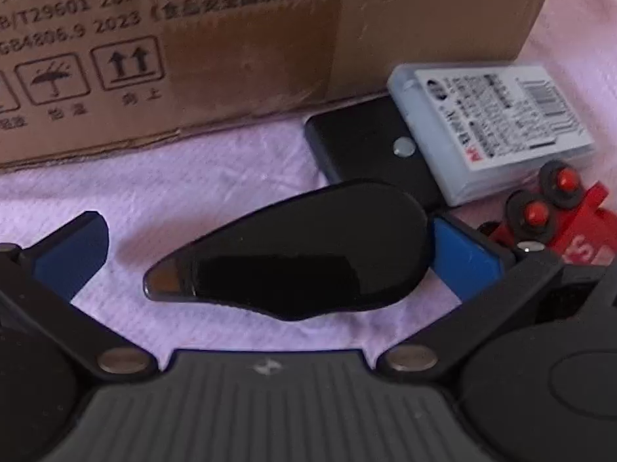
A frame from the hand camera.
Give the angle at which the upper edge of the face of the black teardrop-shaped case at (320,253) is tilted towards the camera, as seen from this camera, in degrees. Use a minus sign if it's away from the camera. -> -6
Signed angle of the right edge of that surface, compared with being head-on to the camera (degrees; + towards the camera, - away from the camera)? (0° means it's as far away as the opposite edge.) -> -1
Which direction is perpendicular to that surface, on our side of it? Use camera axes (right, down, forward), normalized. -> x=0.00, y=-0.15, z=-0.99
